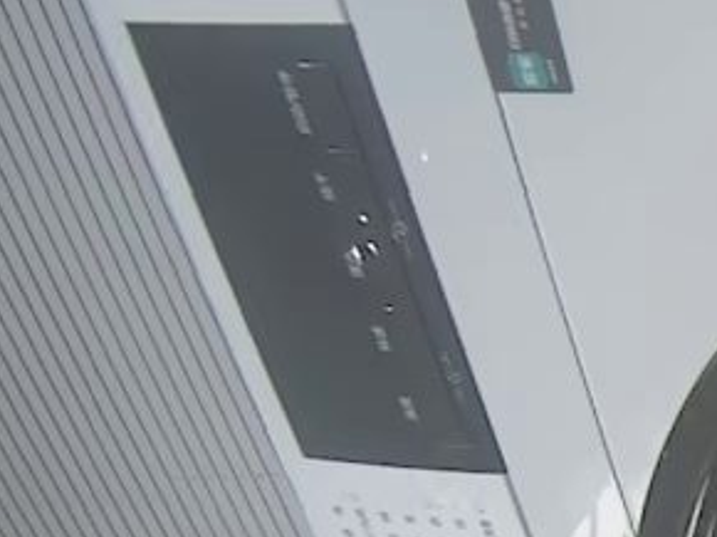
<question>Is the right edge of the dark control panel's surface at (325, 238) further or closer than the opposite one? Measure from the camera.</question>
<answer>Closer</answer>
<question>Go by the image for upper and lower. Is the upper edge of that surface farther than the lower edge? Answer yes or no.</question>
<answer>No</answer>
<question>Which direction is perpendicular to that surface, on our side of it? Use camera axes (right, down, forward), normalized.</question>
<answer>[-0.58, 0.38, -0.72]</answer>
